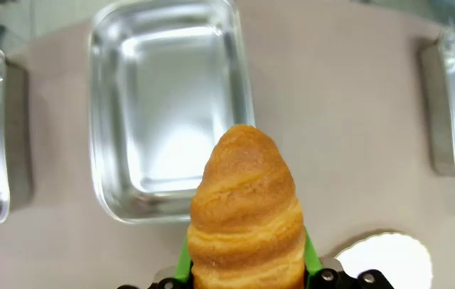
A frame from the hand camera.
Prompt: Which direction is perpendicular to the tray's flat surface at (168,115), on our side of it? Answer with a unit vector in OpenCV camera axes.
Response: (0.07, 0.02, -1.00)

